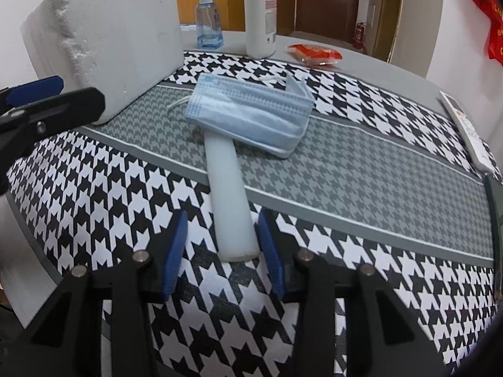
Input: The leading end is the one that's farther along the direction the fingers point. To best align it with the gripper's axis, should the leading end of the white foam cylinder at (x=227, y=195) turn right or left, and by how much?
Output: turn it right by 9°
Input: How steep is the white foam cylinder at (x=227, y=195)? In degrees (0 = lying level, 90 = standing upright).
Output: 1°
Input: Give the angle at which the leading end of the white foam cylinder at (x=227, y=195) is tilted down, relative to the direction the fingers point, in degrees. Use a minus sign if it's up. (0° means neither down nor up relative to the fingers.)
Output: -32
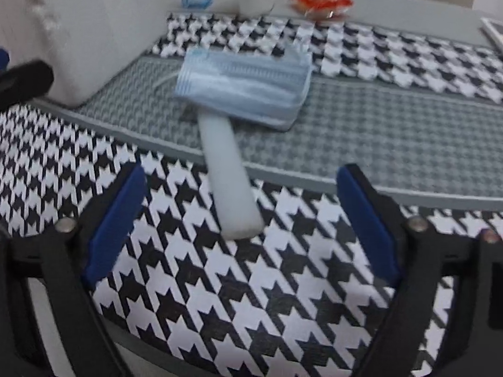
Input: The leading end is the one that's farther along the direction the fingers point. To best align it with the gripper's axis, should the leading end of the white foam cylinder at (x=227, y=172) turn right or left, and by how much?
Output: turn it right by 14°
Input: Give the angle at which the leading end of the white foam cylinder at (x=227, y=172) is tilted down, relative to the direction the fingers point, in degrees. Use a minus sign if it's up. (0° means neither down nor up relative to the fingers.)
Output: -21
